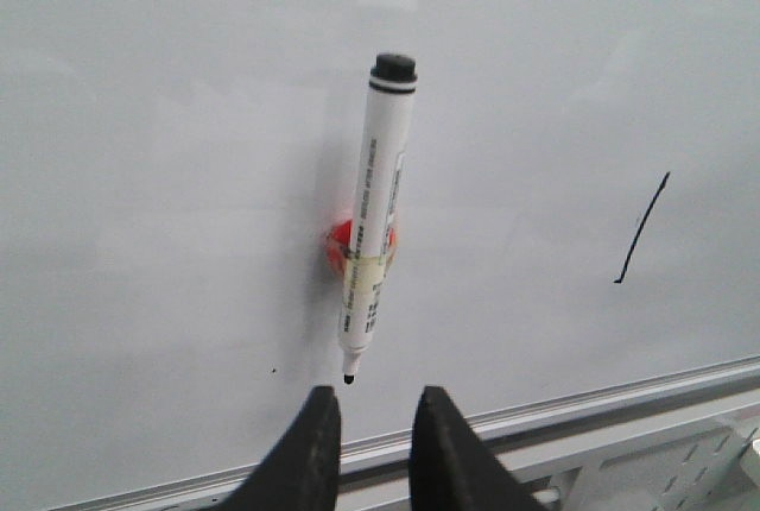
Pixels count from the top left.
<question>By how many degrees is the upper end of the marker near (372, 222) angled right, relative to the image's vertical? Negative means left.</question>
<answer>9</answer>
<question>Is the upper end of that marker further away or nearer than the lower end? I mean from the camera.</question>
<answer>nearer</answer>
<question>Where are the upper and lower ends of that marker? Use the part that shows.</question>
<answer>(397, 54) and (347, 383)</answer>
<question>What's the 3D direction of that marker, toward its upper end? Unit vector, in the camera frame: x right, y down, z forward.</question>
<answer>x=0.14, y=-0.86, z=-0.50</answer>
